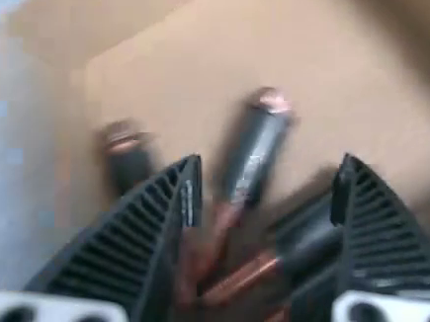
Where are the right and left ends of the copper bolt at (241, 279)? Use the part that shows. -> (276, 255) and (204, 304)
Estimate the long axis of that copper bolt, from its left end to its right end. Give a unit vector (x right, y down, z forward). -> (0.82, -0.55, -0.18)
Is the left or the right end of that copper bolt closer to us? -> The right end.
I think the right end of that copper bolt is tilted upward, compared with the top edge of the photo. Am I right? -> Yes.
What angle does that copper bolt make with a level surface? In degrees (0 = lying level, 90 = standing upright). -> 4 degrees.
